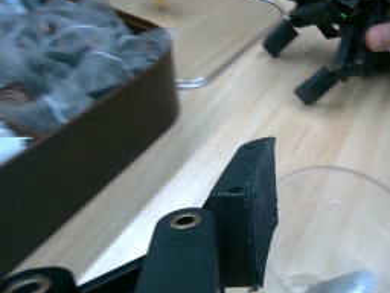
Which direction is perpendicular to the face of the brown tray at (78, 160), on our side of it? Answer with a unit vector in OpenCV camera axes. [0.83, 0.35, -0.43]
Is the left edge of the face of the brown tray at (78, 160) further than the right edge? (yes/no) No.
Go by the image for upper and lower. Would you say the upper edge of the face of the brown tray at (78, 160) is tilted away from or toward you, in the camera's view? Toward.
